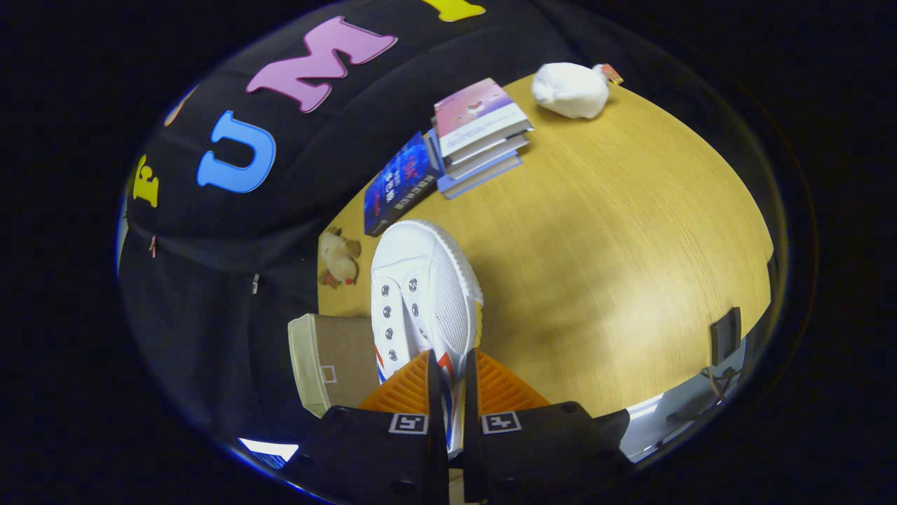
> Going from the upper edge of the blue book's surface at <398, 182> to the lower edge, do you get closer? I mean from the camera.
Yep
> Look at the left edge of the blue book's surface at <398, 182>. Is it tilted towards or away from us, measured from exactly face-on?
Away from us
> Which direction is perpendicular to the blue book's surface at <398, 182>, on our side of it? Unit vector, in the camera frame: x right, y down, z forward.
[-0.71, -0.16, -0.69]
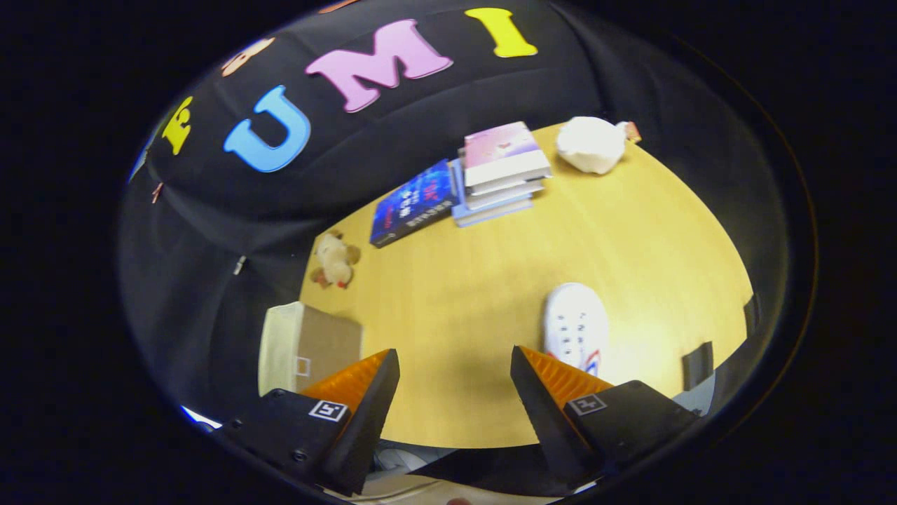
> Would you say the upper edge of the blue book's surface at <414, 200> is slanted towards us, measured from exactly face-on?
Nope
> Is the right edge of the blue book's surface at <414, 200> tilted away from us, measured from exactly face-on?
Nope
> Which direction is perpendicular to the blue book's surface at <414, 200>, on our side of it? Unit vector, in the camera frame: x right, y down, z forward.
[-0.59, -0.44, -0.68]
